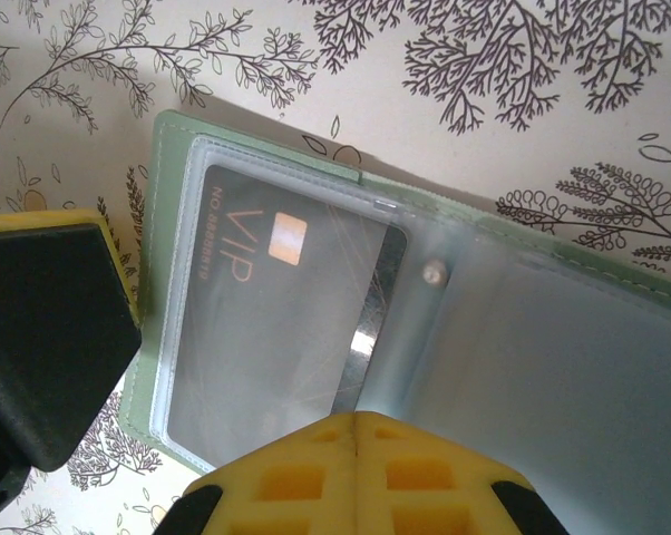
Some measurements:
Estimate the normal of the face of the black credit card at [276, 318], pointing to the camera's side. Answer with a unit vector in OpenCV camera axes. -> (-0.46, 0.18, -0.87)
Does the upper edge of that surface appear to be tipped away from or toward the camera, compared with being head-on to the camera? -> toward the camera
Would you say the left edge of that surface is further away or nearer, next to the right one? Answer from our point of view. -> further away
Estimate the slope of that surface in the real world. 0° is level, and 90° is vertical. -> 1 deg
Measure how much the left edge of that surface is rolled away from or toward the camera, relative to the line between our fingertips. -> away from the camera by 25 deg
